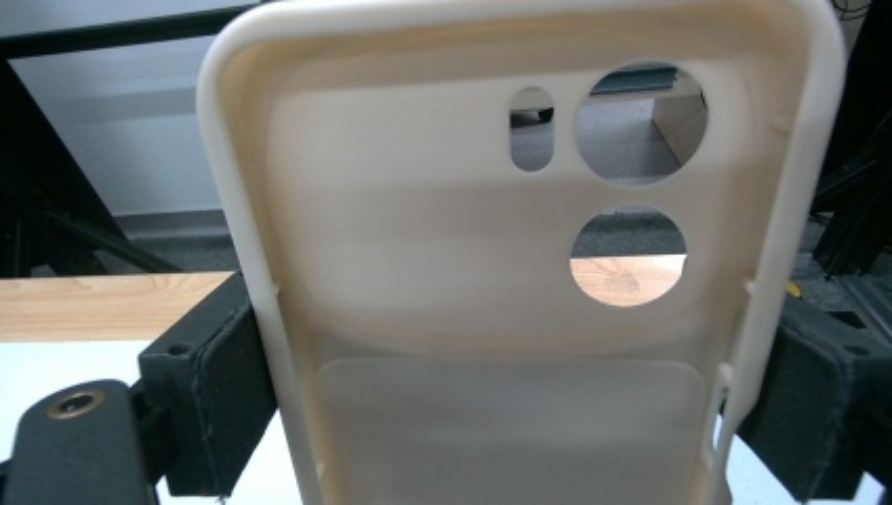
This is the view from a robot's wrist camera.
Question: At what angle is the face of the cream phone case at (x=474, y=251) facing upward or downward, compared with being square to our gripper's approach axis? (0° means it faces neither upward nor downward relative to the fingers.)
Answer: down by 7 deg

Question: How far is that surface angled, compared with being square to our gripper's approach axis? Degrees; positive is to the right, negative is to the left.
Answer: -3

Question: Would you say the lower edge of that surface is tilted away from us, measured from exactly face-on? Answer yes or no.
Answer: yes

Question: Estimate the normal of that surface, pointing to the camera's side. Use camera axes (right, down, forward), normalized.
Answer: x=-0.05, y=0.42, z=-0.91

